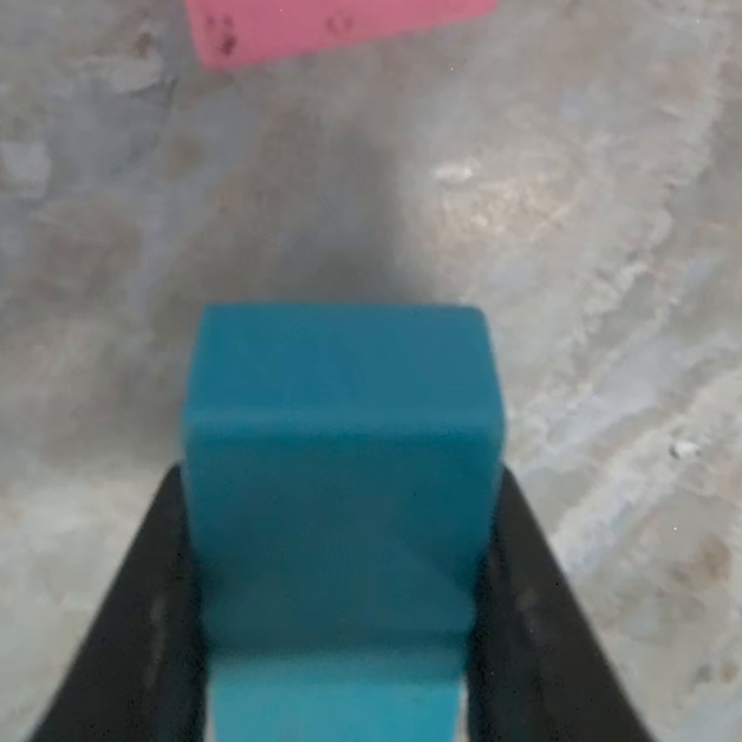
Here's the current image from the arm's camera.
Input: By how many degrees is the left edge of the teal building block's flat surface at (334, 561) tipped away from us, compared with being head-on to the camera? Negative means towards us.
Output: 0
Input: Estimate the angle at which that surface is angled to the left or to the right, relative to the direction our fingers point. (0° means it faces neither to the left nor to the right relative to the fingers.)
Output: 0 deg
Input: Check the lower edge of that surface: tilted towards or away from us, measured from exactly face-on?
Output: Away from us
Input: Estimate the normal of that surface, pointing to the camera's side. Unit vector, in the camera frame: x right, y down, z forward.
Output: (0.04, 0.65, -0.76)
